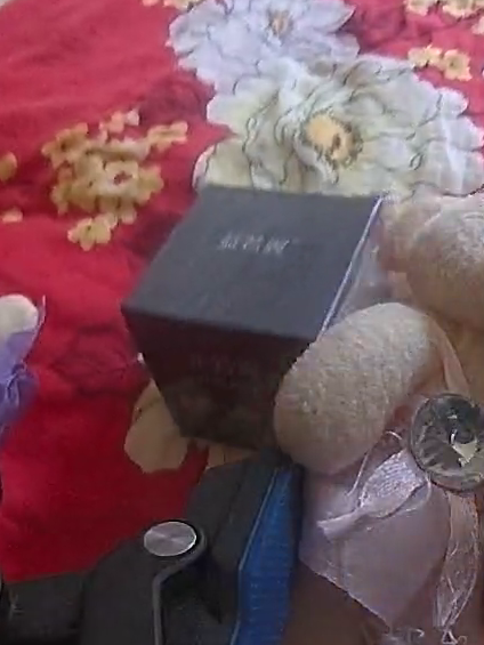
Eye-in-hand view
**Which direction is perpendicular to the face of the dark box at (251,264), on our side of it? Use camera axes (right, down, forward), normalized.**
x=-0.23, y=-0.68, z=-0.69

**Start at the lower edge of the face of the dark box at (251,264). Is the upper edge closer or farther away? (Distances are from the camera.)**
Farther away

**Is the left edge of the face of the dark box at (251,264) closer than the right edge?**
No

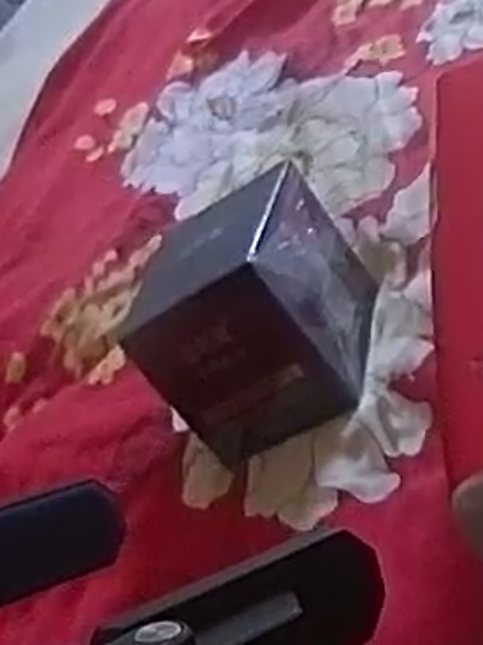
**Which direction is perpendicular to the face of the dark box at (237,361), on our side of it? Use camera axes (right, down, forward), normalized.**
x=-0.23, y=0.59, z=-0.78

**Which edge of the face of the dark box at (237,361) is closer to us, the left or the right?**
Right

